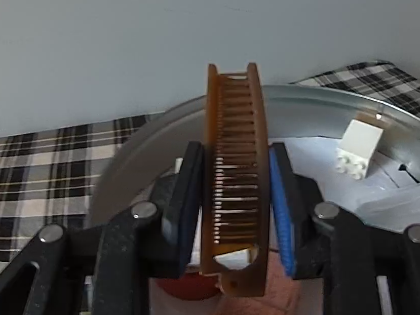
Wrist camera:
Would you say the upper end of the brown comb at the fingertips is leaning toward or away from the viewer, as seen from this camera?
away from the viewer

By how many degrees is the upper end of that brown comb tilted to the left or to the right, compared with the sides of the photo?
1 degree to the left

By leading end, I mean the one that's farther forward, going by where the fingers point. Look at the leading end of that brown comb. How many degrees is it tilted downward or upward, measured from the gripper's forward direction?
39 degrees upward

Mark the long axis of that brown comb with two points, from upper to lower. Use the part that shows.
[235, 63] and [239, 296]

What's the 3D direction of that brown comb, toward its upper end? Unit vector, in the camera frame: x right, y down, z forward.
[0.02, -0.94, 0.34]

